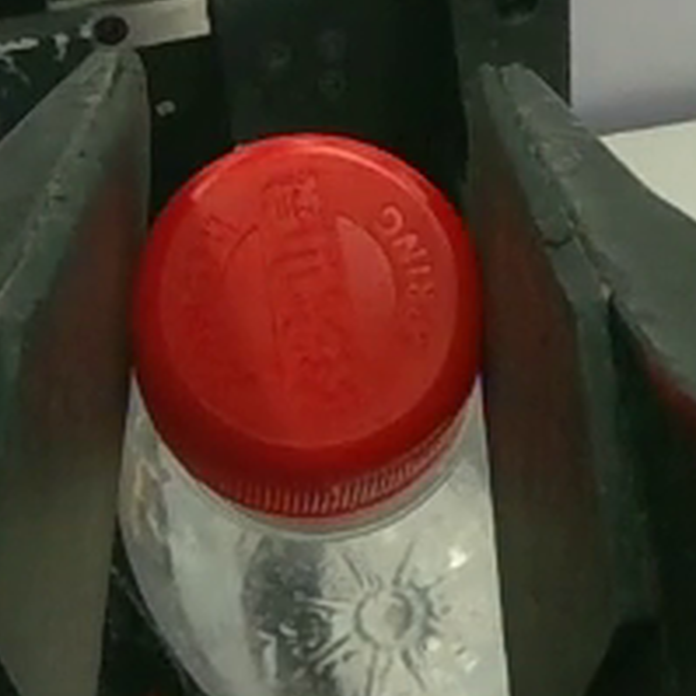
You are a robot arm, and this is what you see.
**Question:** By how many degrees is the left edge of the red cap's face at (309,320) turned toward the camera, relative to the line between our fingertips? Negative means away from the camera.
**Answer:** 1

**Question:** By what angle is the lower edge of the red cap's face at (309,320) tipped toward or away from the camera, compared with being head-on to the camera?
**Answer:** Toward by 7 degrees.

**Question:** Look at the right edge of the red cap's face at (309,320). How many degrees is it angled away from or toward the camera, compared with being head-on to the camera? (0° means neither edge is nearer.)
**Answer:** 0 degrees.

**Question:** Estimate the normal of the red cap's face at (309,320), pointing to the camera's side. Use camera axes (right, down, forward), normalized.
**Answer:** (0.02, -0.10, -0.99)

